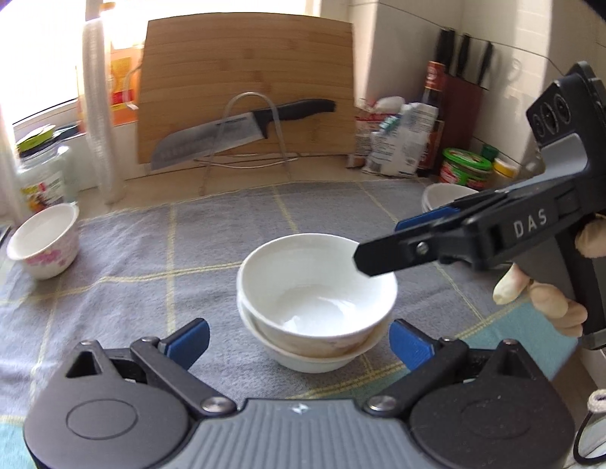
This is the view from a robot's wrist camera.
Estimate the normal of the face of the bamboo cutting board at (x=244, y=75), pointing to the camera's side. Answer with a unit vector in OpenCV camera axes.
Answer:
[0.27, 0.24, -0.93]
